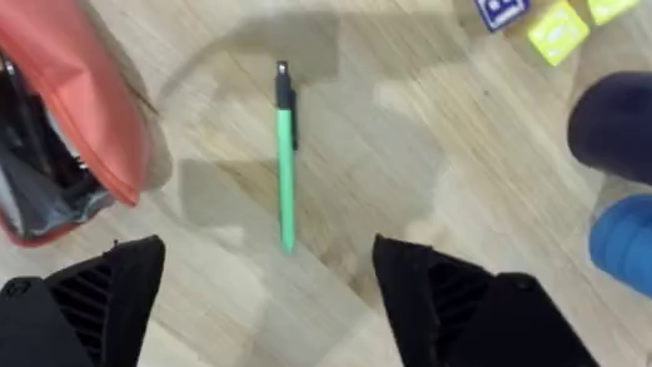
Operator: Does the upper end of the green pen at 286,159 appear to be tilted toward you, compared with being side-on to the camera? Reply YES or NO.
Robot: YES
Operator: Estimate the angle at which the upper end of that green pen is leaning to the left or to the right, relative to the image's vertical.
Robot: 1 deg to the left
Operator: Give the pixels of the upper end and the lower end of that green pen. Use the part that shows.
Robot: 284,61 and 288,252
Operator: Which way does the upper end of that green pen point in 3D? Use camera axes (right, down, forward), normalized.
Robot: [0.00, -0.96, -0.27]
